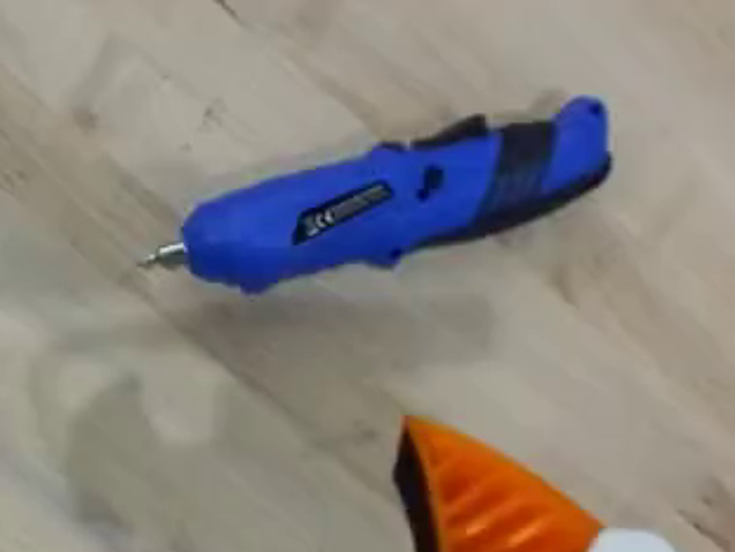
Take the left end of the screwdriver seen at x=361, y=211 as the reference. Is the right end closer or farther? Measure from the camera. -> farther
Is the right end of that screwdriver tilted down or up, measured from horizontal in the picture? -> up
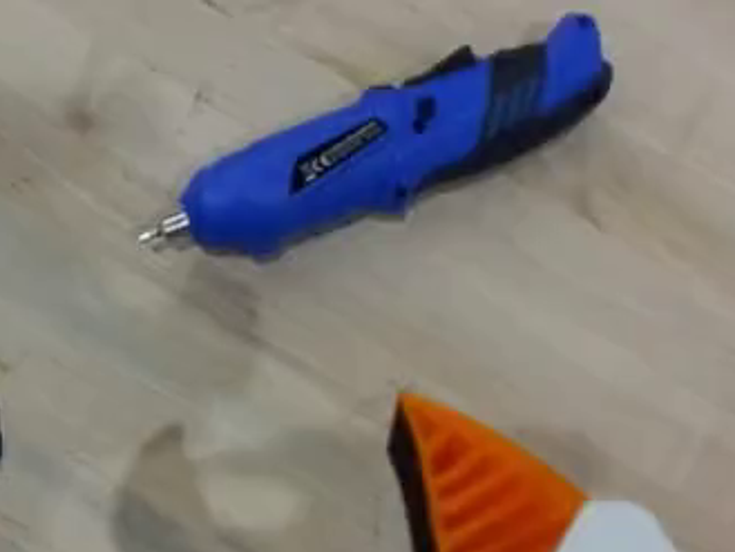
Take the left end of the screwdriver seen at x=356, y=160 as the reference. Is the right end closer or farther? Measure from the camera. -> farther
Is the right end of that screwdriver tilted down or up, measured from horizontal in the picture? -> up
